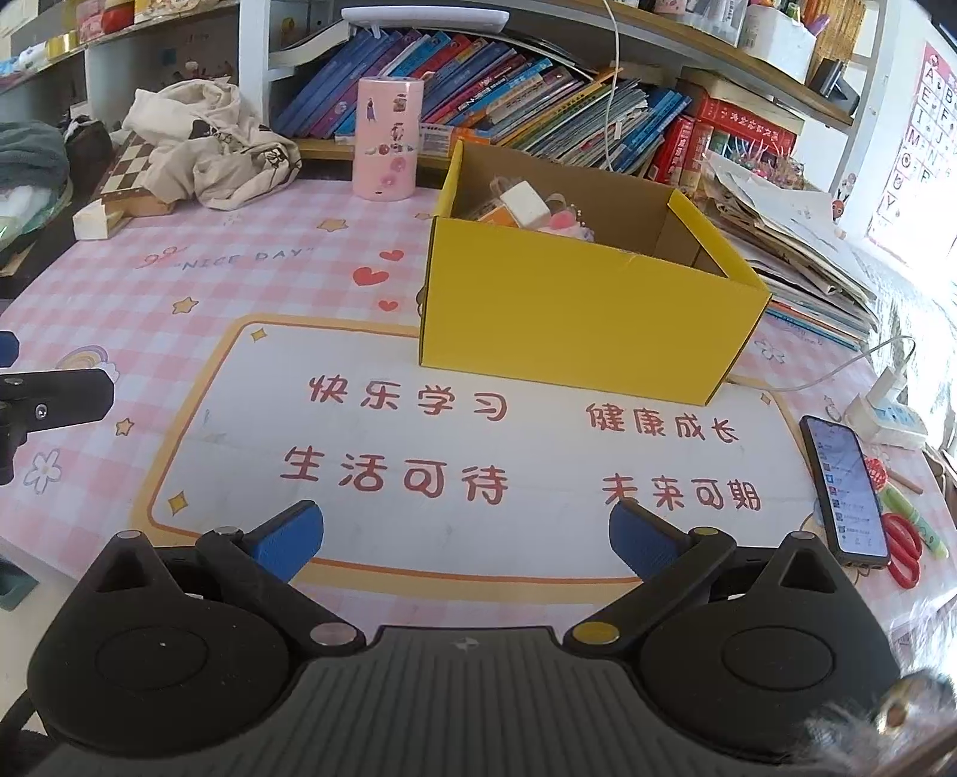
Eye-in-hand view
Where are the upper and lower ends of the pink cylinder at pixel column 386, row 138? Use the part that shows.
column 390, row 76 and column 383, row 200
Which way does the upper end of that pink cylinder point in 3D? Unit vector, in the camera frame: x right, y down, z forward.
(0.14, -0.71, -0.69)
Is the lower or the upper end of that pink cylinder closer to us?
upper
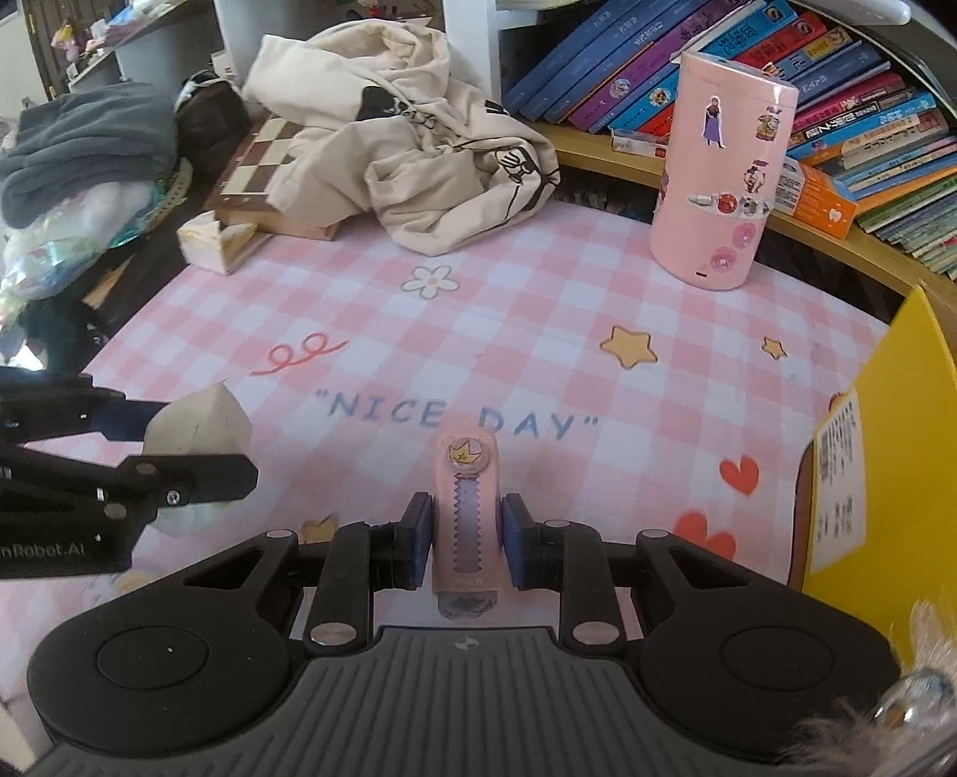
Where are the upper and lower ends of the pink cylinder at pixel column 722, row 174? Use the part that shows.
column 742, row 64 and column 692, row 284
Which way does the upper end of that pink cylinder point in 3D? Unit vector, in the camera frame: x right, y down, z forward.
(-0.04, -0.64, -0.77)
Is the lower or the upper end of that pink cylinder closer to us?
upper
